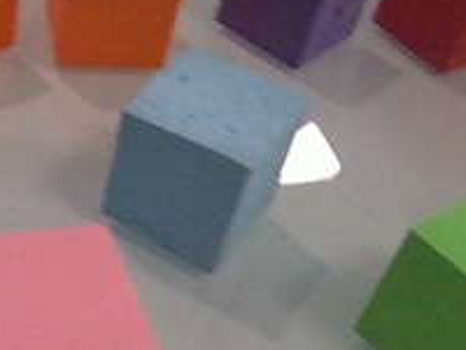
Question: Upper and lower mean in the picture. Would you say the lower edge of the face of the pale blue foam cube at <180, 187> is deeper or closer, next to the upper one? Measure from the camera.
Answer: Deeper.

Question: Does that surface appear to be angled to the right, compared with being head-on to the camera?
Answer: No.

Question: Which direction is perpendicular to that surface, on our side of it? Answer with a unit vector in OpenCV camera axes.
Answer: x=-0.43, y=0.48, z=-0.77

